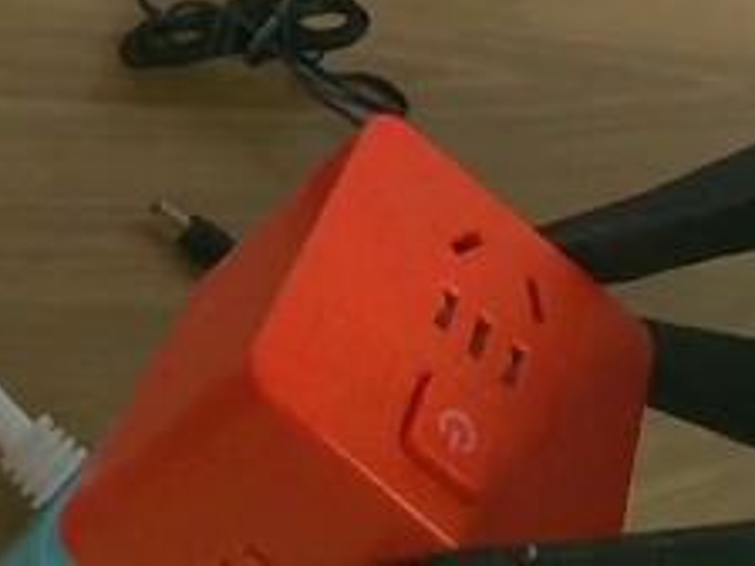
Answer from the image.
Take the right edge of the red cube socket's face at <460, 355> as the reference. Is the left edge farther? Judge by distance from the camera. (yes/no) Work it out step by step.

Normal (right, down, forward): (0.56, -0.45, -0.70)
Result: No

